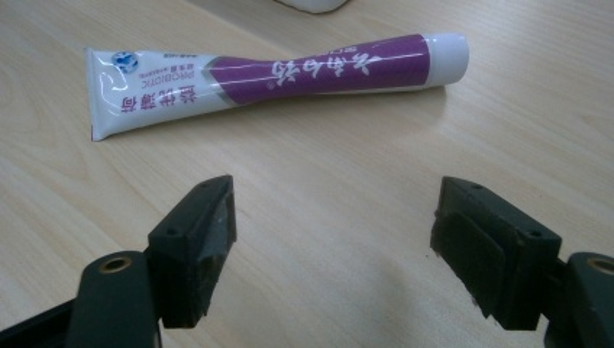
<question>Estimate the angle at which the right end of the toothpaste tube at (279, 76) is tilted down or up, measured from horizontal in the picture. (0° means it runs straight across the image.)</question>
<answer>Up by 7 degrees.</answer>
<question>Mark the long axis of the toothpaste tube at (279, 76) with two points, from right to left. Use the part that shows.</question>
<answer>(468, 55) and (79, 100)</answer>
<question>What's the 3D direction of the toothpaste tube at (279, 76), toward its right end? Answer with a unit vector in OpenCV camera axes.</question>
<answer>(0.99, -0.12, 0.03)</answer>
